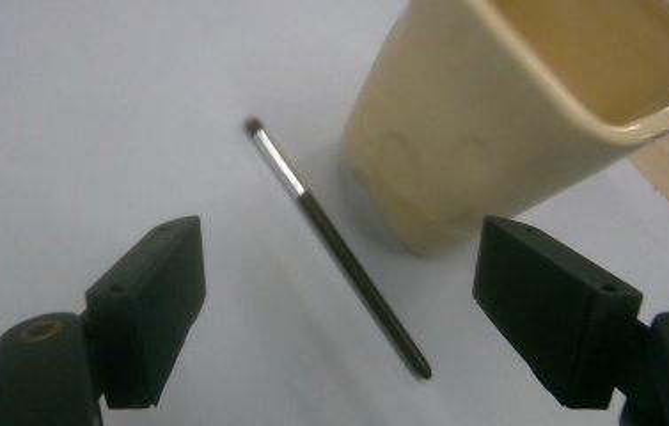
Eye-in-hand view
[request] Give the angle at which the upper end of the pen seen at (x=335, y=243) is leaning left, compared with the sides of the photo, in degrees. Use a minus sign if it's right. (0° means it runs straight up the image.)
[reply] 35
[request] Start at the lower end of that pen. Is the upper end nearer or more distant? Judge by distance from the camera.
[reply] More distant.
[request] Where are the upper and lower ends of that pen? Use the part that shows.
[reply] (x=249, y=119) and (x=428, y=378)
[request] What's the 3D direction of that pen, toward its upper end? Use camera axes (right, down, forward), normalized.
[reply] (-0.56, -0.80, 0.20)
